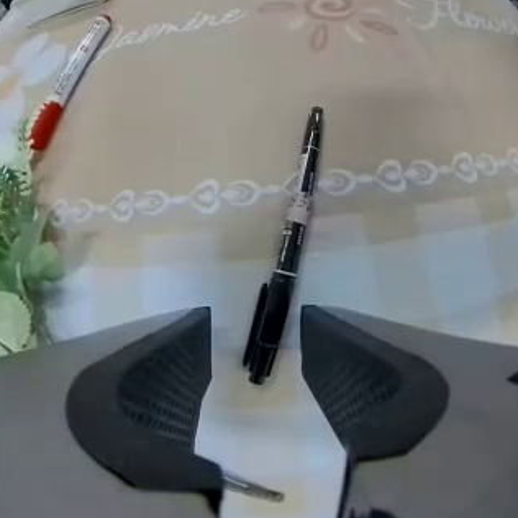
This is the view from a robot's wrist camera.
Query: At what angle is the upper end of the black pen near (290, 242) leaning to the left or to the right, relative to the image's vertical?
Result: To the right by 14°.
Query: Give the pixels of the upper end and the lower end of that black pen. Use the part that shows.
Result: (320, 107) and (252, 383)
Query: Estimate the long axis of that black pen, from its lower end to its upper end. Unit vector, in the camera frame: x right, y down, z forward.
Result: (0.26, -0.96, 0.04)
